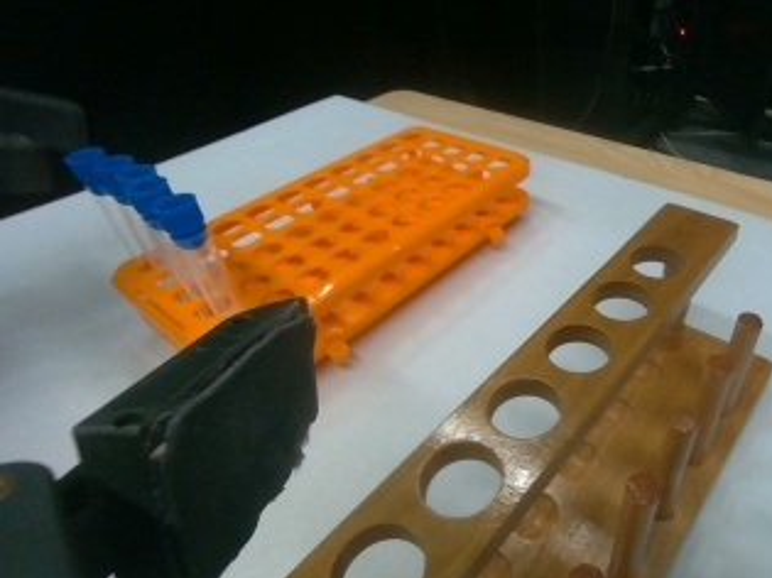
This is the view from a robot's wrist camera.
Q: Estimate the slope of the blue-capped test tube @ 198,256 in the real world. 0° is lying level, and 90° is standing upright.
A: 80°
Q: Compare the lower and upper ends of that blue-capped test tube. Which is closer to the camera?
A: the upper end
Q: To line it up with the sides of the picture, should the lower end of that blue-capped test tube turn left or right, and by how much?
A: turn it left by 25°
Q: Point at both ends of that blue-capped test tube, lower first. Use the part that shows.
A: 225,314 and 170,195
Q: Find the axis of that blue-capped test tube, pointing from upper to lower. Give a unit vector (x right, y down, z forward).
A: [0.09, 0.70, 0.70]
